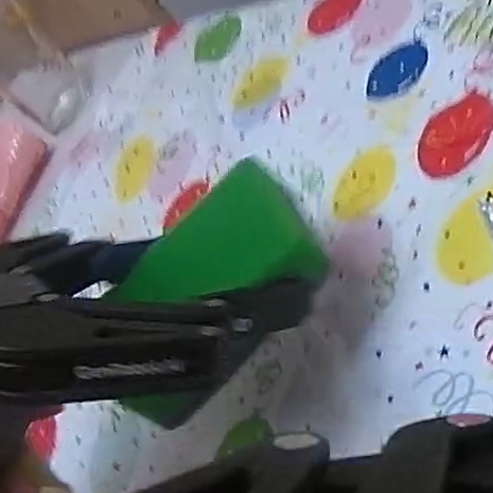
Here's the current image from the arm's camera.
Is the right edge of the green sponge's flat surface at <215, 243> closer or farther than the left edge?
closer

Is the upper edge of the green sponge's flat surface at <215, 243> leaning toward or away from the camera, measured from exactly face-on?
away from the camera

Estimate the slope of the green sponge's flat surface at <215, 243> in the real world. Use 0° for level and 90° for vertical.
4 deg

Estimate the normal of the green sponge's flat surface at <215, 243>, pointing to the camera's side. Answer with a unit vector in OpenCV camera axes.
(-0.58, -0.51, -0.63)

